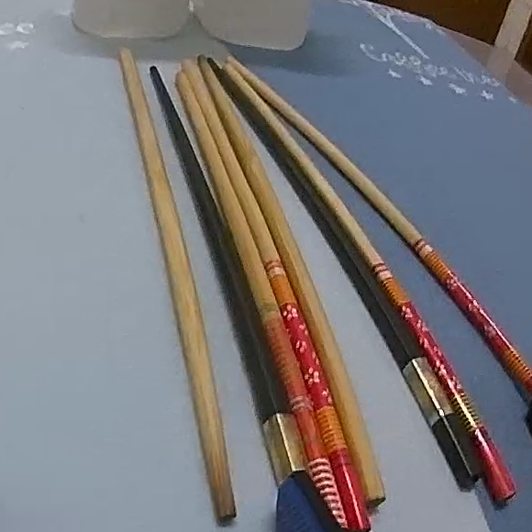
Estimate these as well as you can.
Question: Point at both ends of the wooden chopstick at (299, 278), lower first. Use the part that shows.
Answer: (377, 503) and (200, 62)

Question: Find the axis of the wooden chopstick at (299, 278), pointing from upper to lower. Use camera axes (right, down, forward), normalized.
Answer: (0.26, 0.71, -0.65)

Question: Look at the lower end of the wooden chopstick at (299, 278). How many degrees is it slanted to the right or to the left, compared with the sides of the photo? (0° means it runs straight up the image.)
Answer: 22 degrees right.

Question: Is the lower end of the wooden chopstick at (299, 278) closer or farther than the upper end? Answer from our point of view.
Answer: Closer.

